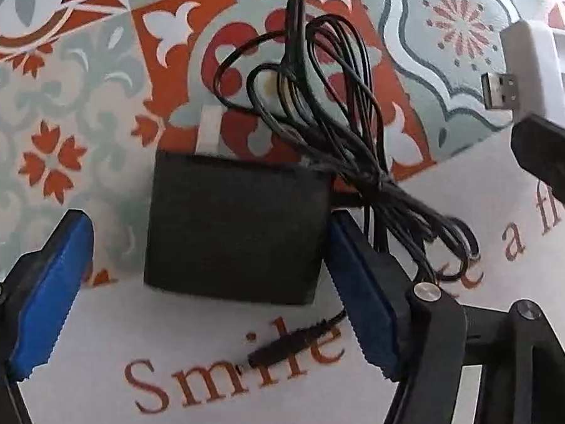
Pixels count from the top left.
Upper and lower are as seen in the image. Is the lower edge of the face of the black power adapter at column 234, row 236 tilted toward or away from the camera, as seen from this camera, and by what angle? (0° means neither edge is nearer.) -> Away by 8 degrees.
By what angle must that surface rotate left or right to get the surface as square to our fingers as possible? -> Turn it right by 4 degrees.
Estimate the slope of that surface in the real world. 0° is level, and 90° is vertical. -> 4 degrees.
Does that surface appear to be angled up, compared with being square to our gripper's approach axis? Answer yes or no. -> Yes.
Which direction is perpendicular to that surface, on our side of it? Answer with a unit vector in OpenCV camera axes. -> x=0.14, y=0.08, z=-0.99
